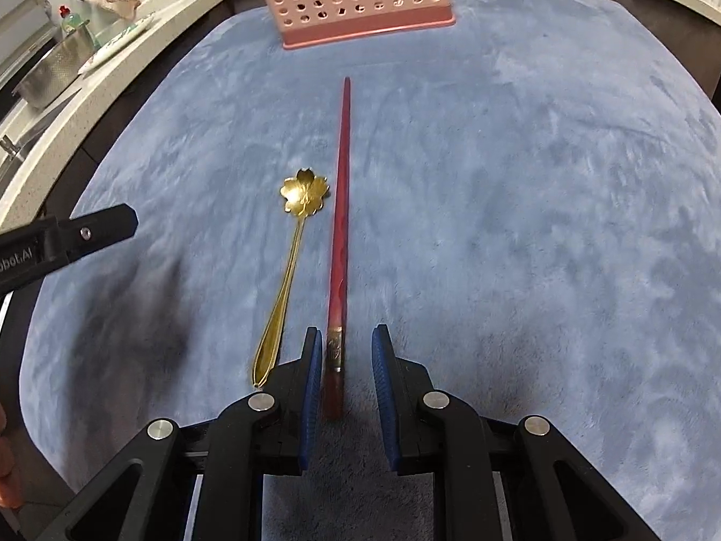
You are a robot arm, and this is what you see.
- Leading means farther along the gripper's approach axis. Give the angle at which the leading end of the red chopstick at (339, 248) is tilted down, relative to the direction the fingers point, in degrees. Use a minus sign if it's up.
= -46
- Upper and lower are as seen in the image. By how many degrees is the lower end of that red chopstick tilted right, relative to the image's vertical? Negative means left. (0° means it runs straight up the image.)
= -2
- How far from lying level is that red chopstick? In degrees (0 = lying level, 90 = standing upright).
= 1 degree
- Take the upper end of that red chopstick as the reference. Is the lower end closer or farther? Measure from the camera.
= closer
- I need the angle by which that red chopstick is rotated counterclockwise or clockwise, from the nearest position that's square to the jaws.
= clockwise by 2 degrees
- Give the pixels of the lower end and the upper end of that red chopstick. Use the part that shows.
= (332, 421) and (347, 77)
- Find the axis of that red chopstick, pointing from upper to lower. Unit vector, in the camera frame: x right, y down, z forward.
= x=-0.01, y=0.89, z=-0.45
